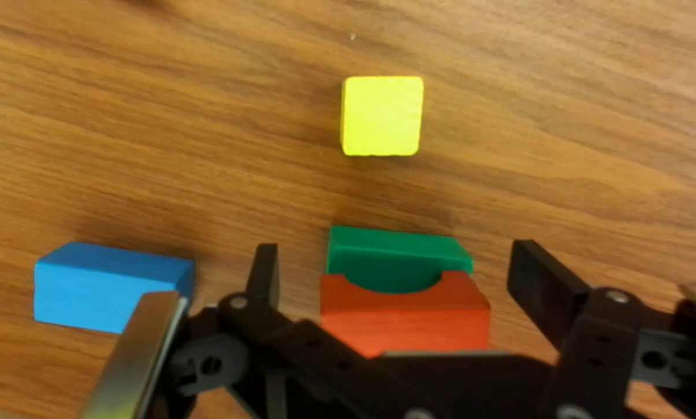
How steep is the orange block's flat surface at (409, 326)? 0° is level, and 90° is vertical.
5 deg
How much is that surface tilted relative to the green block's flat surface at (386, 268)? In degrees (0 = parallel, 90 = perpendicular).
6 deg
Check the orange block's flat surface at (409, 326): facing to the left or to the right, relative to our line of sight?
Right
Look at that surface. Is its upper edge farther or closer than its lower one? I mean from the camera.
Closer
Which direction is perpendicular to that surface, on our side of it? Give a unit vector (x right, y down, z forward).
[0.11, 0.21, -0.97]
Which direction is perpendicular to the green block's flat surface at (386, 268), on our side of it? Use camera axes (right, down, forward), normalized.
[0.03, 0.14, -0.99]
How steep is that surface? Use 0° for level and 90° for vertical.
8 deg
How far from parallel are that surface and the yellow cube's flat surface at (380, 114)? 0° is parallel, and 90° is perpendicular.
8 deg
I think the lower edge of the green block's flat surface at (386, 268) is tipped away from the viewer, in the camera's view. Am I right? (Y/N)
Y
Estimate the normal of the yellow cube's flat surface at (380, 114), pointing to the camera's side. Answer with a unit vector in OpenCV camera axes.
[0.05, 0.28, -0.96]
